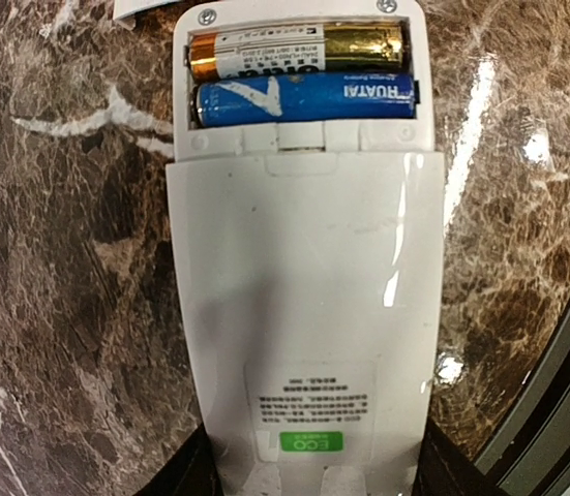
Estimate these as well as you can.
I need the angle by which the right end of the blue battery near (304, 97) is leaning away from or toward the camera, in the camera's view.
3° toward
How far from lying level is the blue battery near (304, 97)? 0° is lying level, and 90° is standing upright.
2°
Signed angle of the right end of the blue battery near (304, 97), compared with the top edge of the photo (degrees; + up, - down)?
3
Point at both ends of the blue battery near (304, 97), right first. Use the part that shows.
(414, 96) and (194, 108)
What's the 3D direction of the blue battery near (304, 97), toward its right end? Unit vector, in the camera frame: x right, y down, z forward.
(0.99, -0.04, -0.13)
